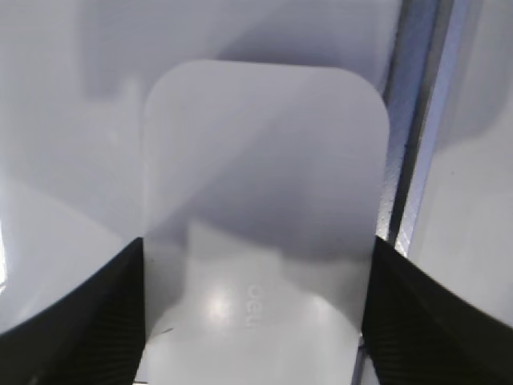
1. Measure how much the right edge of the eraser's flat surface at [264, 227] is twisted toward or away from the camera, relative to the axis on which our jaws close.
Away from the camera by 1 degree.
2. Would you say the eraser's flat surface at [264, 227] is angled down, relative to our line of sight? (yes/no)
Yes.
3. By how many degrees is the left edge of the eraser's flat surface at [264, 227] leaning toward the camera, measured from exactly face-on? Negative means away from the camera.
3
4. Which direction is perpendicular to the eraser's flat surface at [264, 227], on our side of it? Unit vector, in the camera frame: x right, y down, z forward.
[0.03, 0.25, -0.97]
